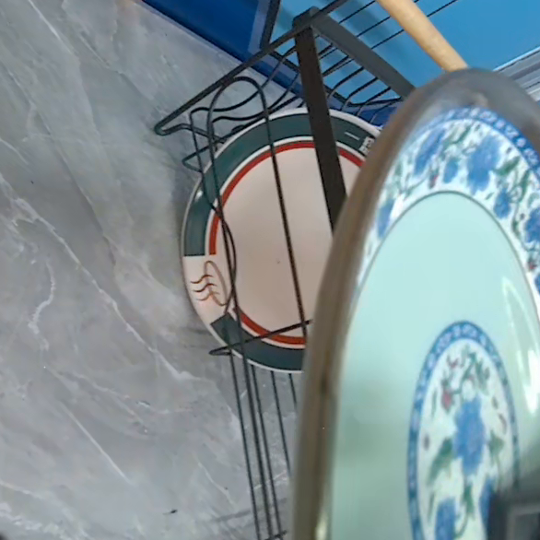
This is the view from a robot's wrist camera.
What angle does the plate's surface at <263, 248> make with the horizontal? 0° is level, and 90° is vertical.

65°

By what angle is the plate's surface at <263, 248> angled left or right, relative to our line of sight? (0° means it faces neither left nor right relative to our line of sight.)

left by 12°

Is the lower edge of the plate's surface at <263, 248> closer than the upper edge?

yes

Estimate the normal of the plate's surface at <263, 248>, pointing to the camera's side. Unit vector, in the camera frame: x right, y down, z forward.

(-0.19, -0.13, -0.97)

